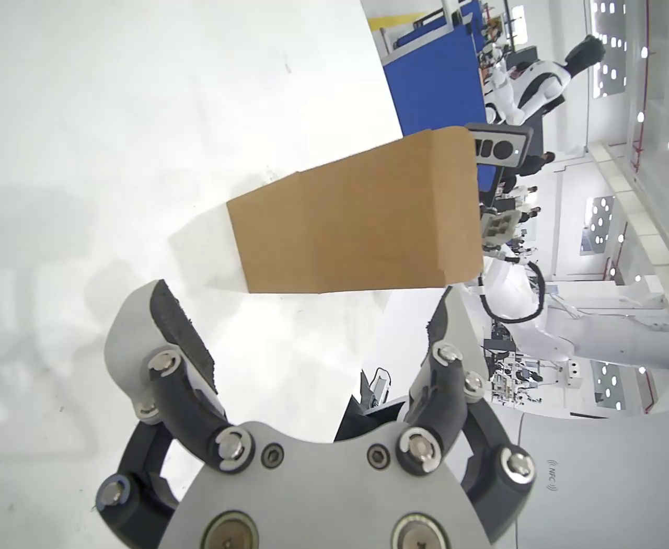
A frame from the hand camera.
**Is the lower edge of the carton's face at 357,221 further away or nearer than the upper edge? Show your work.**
Normal (right, down, forward): x=-0.50, y=0.34, z=-0.80
Result: further away

